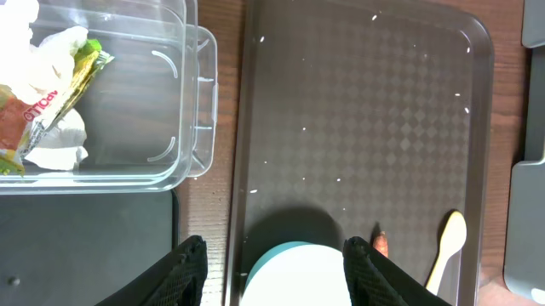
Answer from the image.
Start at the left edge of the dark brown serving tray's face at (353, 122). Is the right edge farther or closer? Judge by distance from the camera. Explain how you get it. Normal (right, down, forward): [0.23, 0.00, -0.97]
Result: Farther
